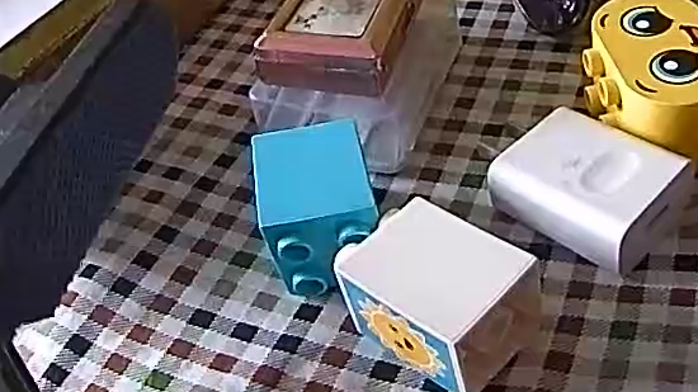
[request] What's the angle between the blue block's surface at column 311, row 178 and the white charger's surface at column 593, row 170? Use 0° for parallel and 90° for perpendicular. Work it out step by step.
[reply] Normal (right, down, forward): [-0.18, -0.66, -0.73]
Other normal: [-0.21, -0.68, -0.70]
Result: 2 deg.
